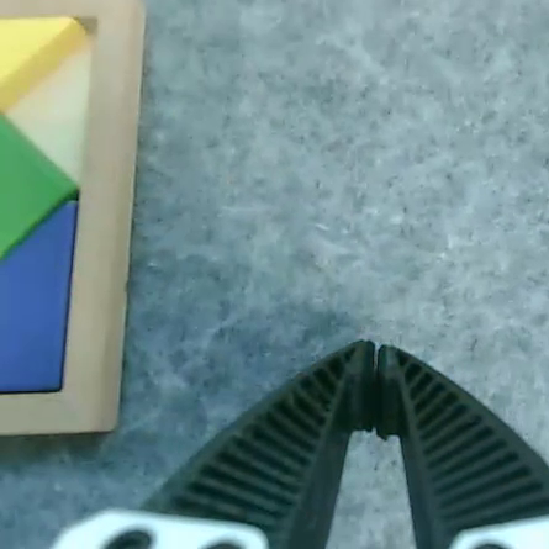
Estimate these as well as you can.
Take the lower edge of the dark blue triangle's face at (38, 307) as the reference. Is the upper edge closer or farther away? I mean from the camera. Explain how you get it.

Normal (right, down, forward): [-0.20, -0.19, -0.96]
Result: farther away

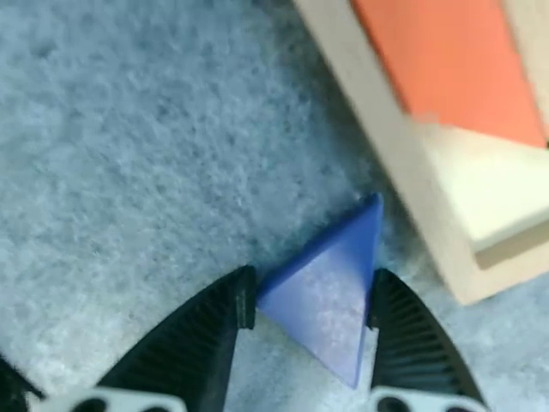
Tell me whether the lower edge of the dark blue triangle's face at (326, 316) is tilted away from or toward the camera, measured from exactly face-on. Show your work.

Normal (right, down, forward): [-0.05, 0.37, -0.93]
Result: away

